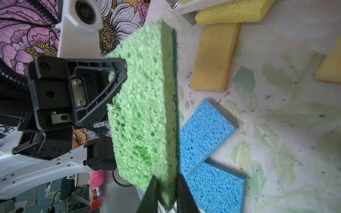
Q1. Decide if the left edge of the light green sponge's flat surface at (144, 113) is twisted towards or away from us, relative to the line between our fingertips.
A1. Away

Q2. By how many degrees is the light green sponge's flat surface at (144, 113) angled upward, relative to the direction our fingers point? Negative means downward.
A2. 16

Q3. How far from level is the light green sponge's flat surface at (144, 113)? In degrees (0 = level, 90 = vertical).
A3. 18°

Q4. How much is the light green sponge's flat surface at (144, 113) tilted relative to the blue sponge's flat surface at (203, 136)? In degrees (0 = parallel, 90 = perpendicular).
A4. 25°

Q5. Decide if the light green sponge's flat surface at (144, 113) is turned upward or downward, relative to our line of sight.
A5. Down

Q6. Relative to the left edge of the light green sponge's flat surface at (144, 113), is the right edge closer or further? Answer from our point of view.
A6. Closer

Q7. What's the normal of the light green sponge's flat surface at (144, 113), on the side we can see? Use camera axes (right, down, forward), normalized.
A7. x=-0.60, y=0.11, z=-0.79

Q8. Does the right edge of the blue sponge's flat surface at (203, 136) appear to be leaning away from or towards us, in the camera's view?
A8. Towards

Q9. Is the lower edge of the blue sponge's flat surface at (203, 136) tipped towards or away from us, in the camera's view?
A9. Towards

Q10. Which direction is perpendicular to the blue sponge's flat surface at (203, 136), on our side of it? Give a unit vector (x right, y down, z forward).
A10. x=-0.71, y=-0.29, z=-0.64

